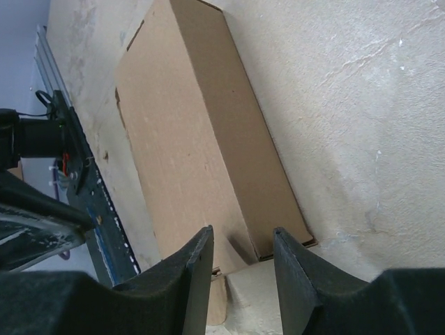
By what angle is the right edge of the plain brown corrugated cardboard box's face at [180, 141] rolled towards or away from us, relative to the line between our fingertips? 44 degrees towards
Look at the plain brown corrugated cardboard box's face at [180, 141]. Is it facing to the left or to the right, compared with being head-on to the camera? left
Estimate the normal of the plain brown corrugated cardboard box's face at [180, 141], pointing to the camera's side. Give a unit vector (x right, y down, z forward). [-0.74, 0.05, -0.67]
